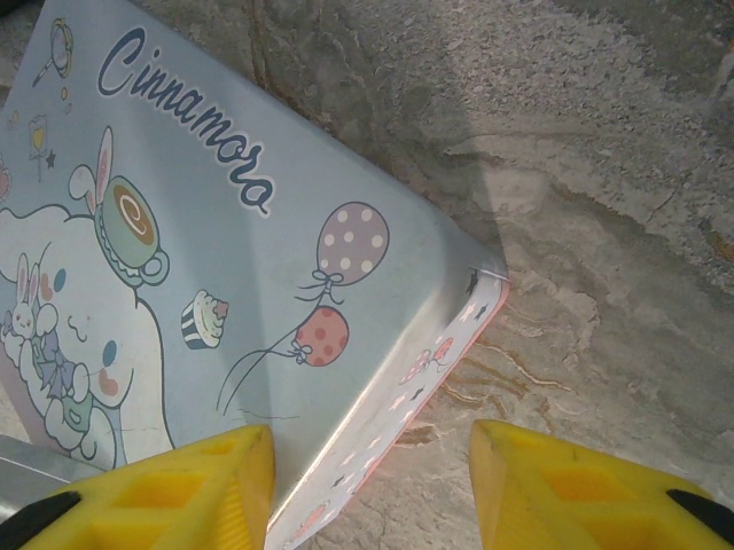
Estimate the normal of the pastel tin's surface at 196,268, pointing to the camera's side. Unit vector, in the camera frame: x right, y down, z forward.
(-0.44, -0.09, -0.89)

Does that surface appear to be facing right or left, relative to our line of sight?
left

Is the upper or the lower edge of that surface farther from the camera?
the upper edge

